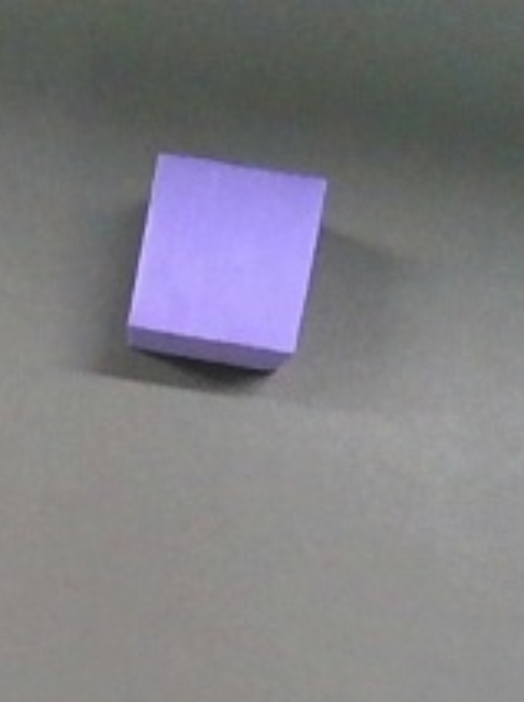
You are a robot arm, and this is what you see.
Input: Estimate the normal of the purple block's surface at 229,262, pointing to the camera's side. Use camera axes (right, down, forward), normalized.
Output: [0.06, -0.02, -1.00]
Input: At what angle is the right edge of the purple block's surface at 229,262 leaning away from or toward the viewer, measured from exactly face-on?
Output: Away from the viewer by 2°.
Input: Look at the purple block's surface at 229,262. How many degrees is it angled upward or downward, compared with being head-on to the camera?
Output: Upward by 5°.
